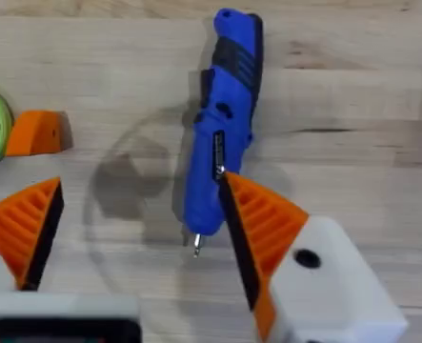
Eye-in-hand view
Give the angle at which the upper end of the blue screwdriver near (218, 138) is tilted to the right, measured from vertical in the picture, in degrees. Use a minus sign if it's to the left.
14
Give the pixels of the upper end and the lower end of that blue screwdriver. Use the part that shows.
(249, 10) and (190, 255)
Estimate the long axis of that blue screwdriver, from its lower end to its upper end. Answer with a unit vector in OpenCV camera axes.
[0.23, -0.97, 0.00]
